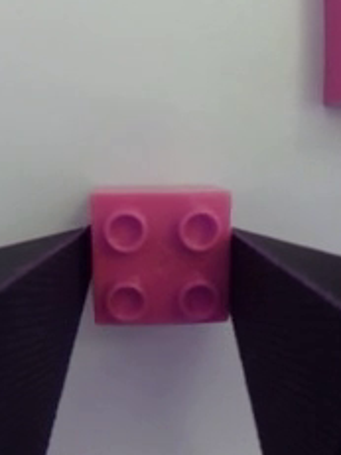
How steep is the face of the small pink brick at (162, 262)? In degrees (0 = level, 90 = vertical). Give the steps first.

Normal (right, down, forward): (0.06, 0.18, -0.98)
Up: (0.09, 0.19, -0.98)
Result: 2 degrees

